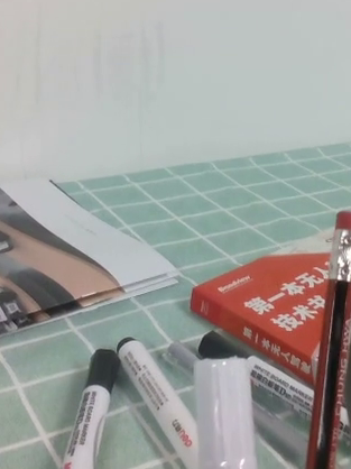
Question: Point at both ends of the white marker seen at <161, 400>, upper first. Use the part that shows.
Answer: <123, 339> and <201, 464>

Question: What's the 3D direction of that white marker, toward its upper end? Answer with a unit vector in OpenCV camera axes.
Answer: [-0.41, -0.41, 0.82]

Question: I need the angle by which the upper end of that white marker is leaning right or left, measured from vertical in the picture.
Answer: 32° left

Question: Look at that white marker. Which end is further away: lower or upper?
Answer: The upper end

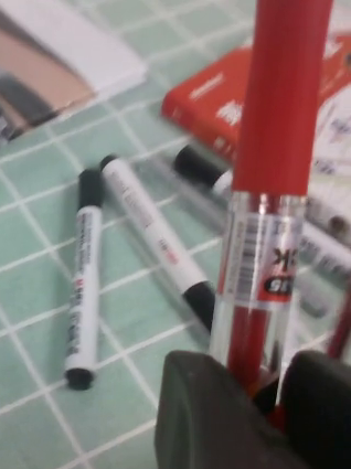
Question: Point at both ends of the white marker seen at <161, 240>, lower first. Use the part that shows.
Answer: <220, 324> and <105, 158>

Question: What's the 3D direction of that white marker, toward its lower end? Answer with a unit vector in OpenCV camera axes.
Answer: [0.49, 0.72, -0.49]

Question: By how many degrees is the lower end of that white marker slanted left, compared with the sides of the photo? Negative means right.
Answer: -35

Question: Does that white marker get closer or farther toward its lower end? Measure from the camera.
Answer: Closer

